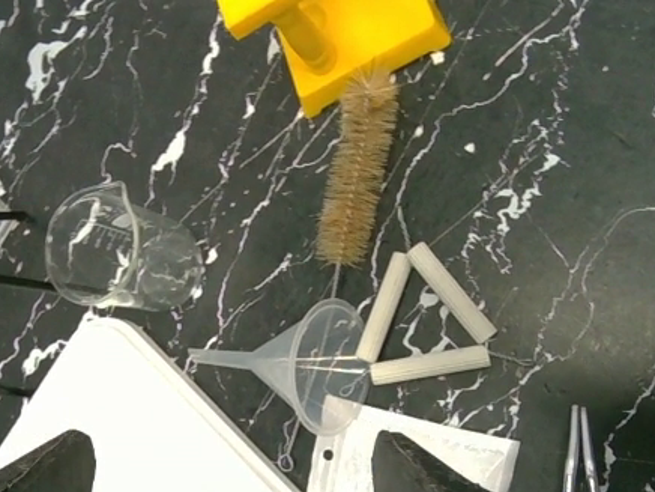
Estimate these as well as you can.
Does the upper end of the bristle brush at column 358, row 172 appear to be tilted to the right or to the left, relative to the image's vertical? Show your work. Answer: Ends: upper column 377, row 70; lower column 340, row 265
Result: Right.
